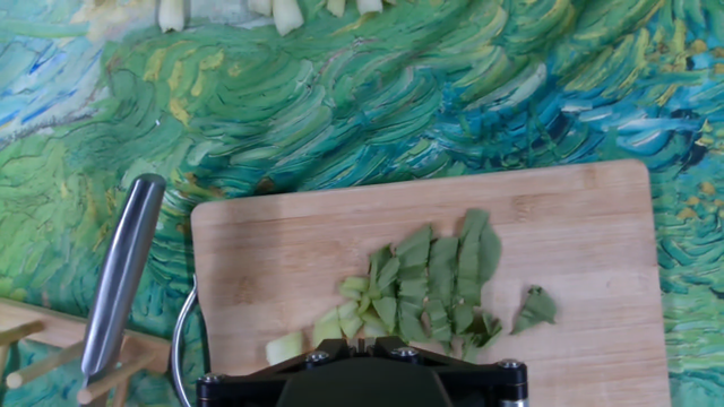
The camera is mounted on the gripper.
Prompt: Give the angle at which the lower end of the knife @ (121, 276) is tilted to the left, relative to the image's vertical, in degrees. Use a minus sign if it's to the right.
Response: 16

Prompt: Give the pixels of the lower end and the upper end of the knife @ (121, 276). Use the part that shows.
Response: (89, 387) and (150, 173)

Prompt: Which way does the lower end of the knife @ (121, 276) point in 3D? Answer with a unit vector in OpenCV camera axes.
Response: x=-0.26, y=0.96, z=-0.05

